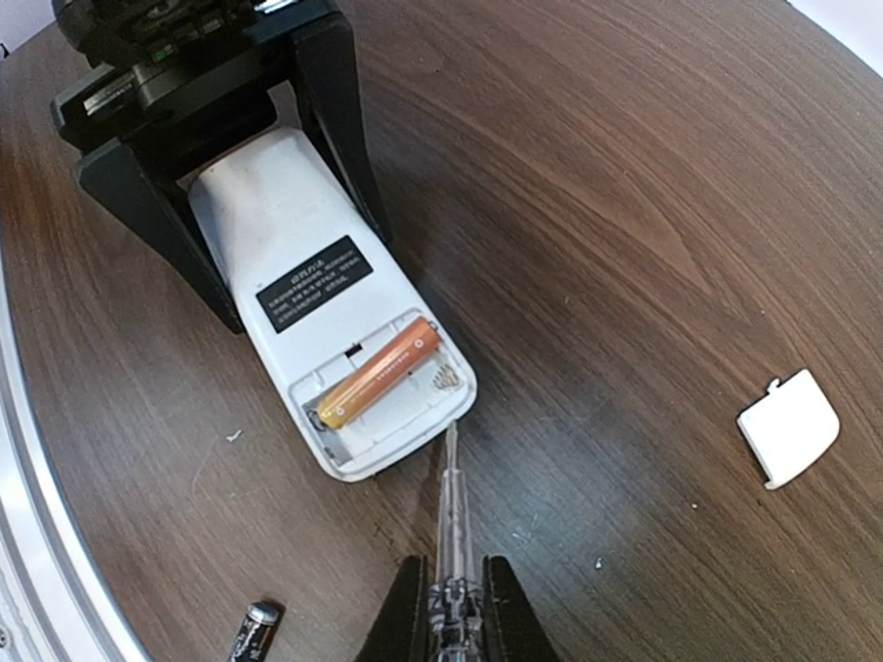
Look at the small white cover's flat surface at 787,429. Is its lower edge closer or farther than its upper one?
Closer
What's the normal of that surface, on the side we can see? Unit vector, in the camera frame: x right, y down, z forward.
x=-0.04, y=-0.48, z=-0.88
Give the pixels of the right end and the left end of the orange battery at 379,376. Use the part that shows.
435,329 and 322,422
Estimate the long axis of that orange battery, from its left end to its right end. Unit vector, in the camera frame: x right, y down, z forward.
x=0.77, y=-0.63, z=0.11
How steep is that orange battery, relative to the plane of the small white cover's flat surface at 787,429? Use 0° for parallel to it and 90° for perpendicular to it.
10°
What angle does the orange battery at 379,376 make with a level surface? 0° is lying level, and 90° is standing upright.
8°
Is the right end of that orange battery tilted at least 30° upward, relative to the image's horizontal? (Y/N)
Y
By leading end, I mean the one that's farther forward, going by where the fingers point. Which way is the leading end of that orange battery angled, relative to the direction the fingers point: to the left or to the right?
Right
